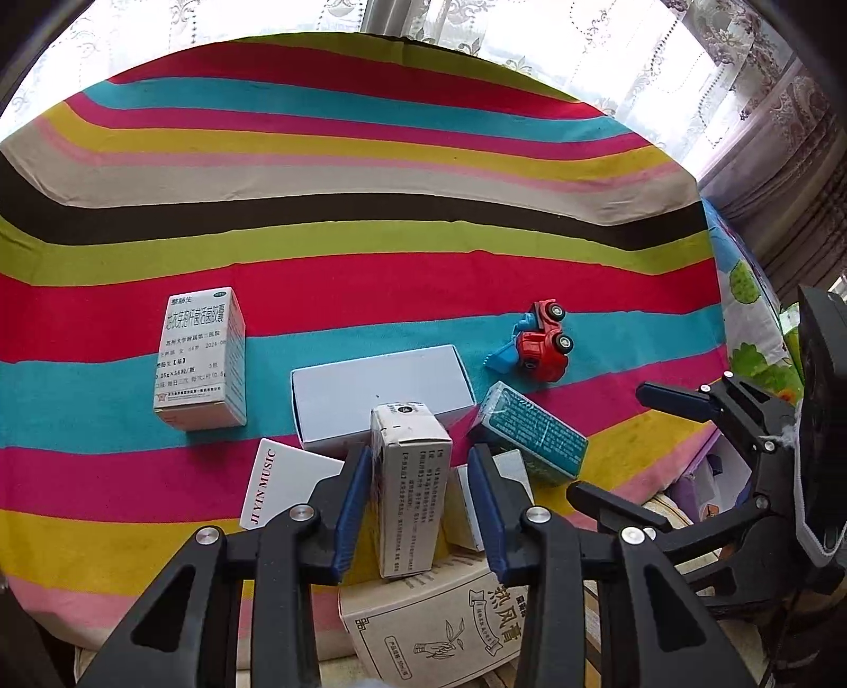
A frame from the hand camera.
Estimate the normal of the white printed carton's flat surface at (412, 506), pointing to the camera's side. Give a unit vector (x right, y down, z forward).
x=0.28, y=0.20, z=-0.94
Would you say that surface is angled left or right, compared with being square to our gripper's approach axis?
right
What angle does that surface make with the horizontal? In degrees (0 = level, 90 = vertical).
42°
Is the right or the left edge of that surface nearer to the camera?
left
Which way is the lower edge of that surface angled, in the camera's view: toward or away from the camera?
away
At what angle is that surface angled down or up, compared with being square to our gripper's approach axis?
0°
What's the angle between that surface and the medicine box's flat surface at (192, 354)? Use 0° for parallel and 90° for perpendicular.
40°
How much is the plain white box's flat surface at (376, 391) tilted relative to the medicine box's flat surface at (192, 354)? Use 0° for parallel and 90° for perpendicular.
2°
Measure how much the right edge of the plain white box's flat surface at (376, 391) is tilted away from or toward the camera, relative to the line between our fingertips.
14° away
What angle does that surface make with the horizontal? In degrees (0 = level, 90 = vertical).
1°
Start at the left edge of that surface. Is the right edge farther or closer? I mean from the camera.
farther
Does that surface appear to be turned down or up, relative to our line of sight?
up
